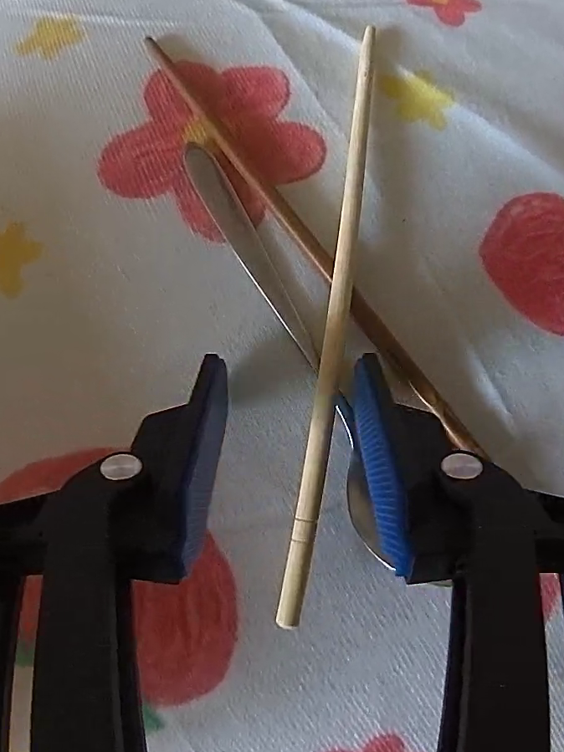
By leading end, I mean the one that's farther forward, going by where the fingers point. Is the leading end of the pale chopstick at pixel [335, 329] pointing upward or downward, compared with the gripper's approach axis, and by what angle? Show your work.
Ends: upper [369, 25]; lower [287, 628]
Axis, lower to upper (right, down, forward): [0.16, -0.97, 0.17]
Fingers: [0.01, -0.50, 0.86]
Result: 50 degrees upward

